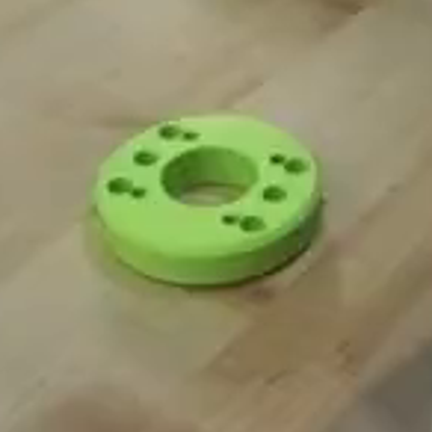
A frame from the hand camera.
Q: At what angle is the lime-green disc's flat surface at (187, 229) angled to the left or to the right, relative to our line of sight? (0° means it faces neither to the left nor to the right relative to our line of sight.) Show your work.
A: Normal (right, down, forward): x=-0.07, y=-0.75, z=-0.66
Result: left by 8°
